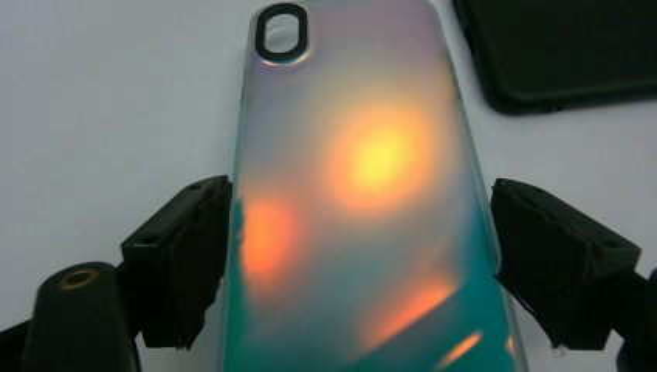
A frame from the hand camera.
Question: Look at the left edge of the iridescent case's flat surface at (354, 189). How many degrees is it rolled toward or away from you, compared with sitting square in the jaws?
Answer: Away by 2 degrees.

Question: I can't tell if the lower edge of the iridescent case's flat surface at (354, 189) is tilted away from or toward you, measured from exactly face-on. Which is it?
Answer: Toward.

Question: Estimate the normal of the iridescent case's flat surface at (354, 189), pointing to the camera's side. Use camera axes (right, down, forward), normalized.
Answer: (-0.03, -0.41, -0.91)

